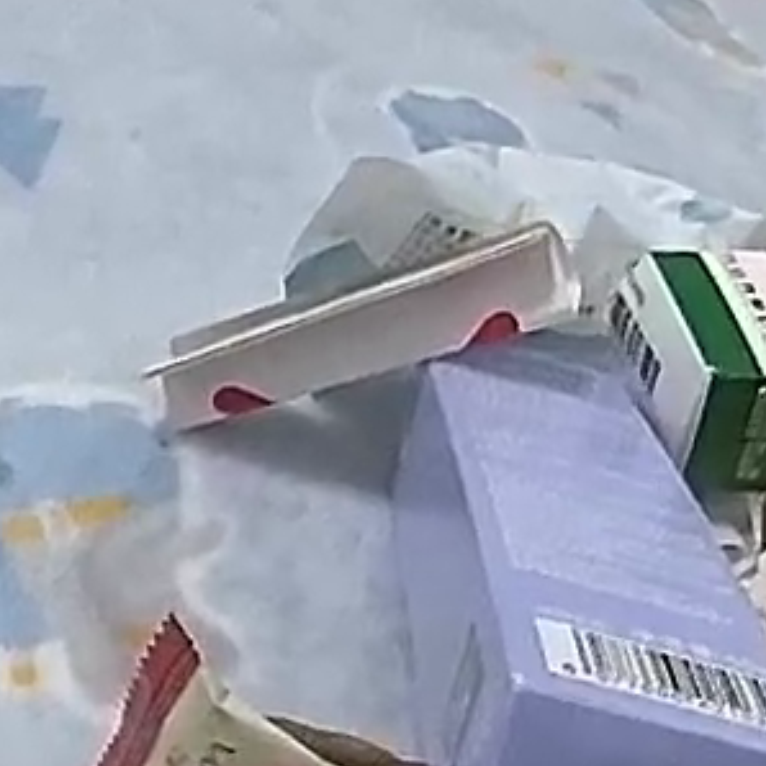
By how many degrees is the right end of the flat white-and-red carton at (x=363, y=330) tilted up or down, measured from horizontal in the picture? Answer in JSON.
{"direction": "up", "degrees": 18}

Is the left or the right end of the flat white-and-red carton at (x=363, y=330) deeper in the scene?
the left end

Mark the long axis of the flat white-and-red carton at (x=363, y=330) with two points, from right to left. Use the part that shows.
(x=569, y=265) and (x=156, y=397)

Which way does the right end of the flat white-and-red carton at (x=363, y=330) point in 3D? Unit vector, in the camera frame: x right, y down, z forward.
[0.92, -0.29, -0.26]

